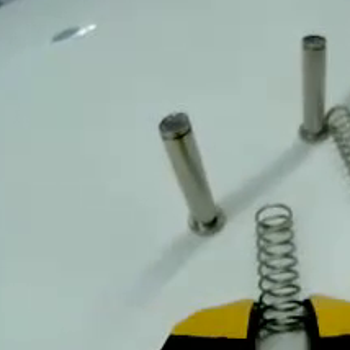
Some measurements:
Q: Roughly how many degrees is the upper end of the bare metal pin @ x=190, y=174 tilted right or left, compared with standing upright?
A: 0 degrees
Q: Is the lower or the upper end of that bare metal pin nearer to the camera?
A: Upper
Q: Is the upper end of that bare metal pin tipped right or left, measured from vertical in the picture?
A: Left
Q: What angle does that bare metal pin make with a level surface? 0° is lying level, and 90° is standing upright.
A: 90 degrees
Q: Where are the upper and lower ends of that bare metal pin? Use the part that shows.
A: x=170, y=114 and x=212, y=233
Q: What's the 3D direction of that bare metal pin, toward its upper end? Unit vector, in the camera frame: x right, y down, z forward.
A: (-0.26, -0.67, -0.69)
